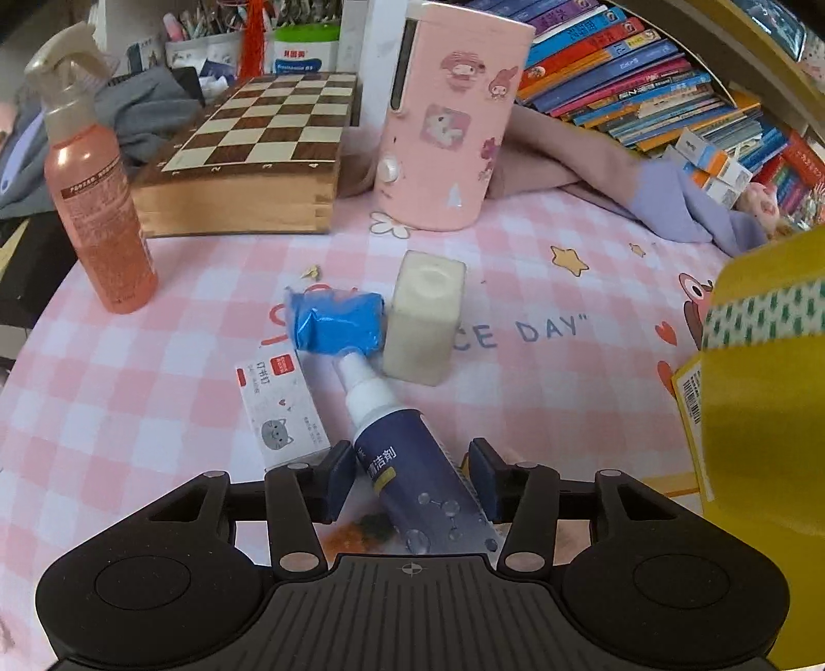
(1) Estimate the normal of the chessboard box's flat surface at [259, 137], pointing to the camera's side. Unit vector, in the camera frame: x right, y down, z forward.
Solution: x=0.15, y=-0.60, z=-0.78
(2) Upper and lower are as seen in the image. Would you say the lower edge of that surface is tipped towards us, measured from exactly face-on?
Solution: Yep.
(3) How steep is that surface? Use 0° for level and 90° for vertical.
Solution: 1°.
